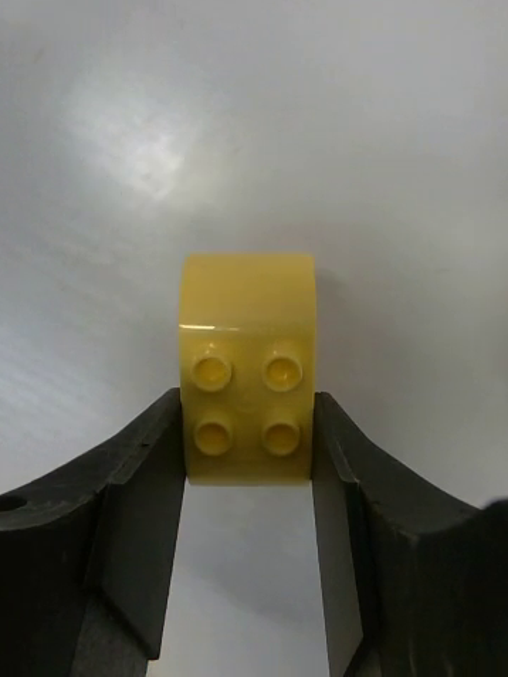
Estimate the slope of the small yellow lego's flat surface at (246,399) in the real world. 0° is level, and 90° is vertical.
3°.
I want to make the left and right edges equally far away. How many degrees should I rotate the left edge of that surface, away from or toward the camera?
Turn it 5° away from the camera.
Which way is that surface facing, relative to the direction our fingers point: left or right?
Right.
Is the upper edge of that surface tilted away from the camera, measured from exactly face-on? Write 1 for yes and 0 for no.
0
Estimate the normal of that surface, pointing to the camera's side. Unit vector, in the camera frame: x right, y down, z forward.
[0.09, 0.22, -0.97]
